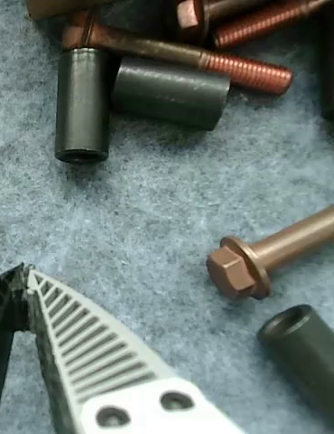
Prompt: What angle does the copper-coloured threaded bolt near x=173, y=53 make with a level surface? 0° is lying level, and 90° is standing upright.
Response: 5°

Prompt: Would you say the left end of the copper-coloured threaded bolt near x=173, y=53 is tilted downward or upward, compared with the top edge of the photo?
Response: up

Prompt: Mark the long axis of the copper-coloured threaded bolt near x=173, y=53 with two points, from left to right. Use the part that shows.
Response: x=65, y=27 and x=291, y=82

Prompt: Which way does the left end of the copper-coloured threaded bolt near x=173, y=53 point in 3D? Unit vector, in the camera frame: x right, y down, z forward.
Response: x=-0.94, y=-0.27, z=-0.19

